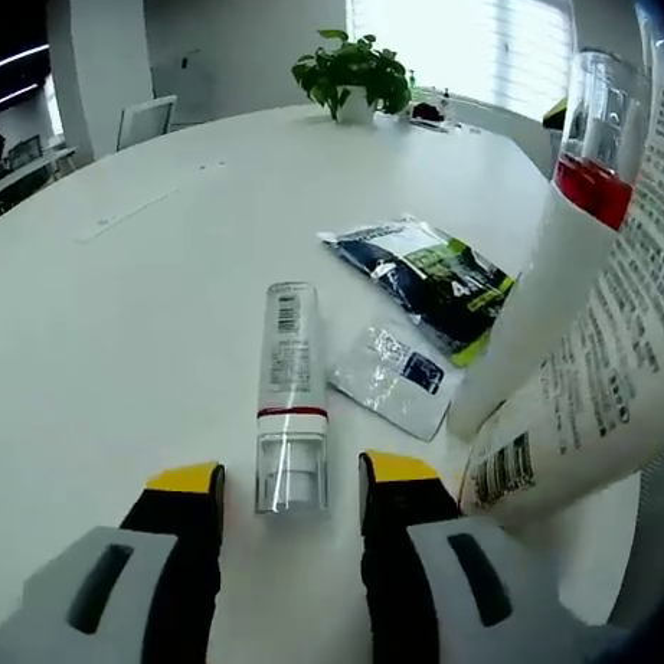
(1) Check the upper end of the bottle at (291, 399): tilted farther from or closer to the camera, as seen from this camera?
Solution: Farther
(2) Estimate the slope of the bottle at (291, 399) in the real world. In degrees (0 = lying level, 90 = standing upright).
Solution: 4 degrees
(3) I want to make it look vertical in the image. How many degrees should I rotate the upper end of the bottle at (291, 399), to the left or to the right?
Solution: 0 degrees
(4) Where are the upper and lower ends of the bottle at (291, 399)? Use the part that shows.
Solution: (291, 282) and (290, 514)
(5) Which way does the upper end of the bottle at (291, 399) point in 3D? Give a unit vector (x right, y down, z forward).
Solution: (-0.08, -0.78, 0.62)
